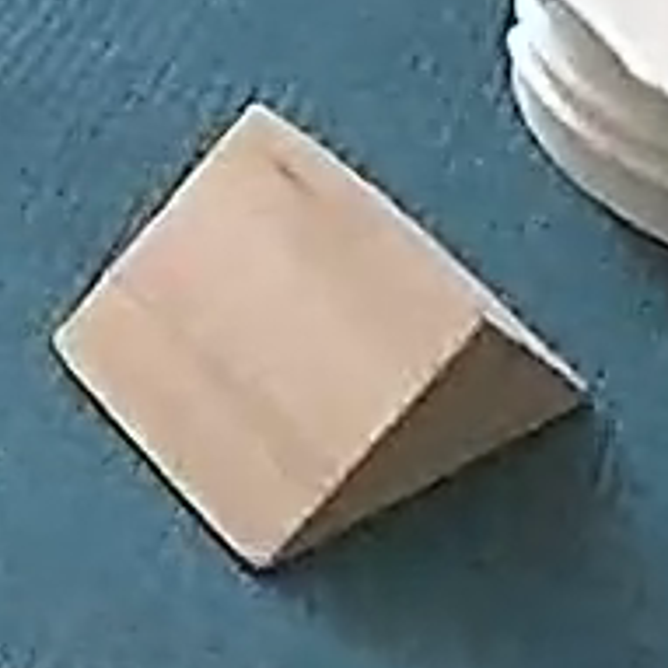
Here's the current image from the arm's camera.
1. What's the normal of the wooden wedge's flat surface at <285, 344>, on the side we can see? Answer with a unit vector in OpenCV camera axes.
[-0.41, -0.22, -0.88]
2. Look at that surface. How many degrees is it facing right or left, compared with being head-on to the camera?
left by 26 degrees
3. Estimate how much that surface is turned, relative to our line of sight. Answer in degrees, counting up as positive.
14
